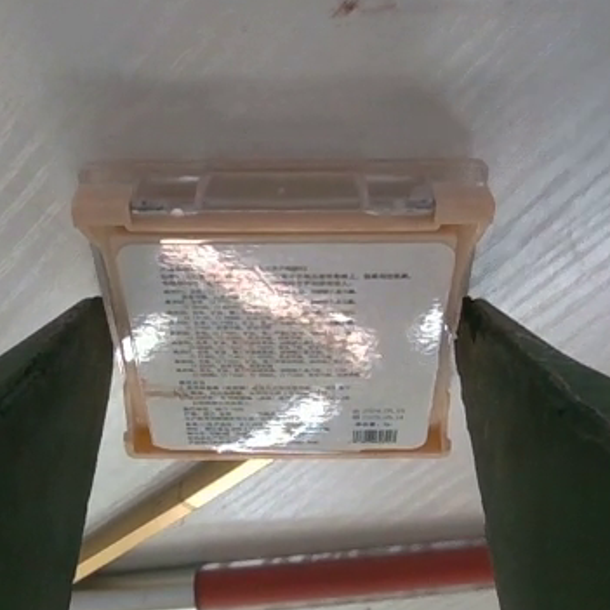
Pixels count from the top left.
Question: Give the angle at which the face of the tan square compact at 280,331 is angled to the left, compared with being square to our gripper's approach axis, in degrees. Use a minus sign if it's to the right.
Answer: 0

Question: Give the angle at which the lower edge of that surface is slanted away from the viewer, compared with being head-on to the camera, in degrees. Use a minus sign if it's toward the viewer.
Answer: 45

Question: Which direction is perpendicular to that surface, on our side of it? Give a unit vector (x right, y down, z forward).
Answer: (0.01, 0.68, -0.73)

